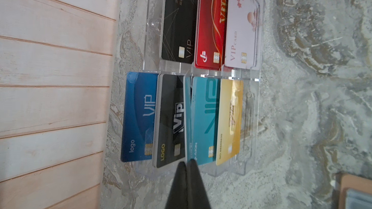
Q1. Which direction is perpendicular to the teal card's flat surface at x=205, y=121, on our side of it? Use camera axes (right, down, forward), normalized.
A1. x=0.46, y=0.18, z=-0.87

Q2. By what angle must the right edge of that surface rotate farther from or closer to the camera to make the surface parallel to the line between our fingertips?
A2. turn it closer to the camera by 26°

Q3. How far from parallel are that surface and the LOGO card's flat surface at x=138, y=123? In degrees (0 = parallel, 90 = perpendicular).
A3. 6°

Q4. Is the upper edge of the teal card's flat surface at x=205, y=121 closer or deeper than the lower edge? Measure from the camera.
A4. closer

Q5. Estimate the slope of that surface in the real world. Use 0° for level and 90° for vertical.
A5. 59°

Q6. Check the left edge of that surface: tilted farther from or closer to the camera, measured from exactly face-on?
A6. closer

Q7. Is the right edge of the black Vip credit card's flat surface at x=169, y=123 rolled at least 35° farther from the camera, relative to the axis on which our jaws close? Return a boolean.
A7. true

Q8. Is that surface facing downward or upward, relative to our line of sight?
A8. down

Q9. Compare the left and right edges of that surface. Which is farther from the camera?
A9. right

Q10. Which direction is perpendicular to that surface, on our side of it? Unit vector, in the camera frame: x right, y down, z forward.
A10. x=0.70, y=0.16, z=-0.70

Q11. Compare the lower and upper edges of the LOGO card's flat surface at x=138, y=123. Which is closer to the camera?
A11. upper

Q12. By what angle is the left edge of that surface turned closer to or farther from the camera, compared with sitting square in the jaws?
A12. closer by 20°

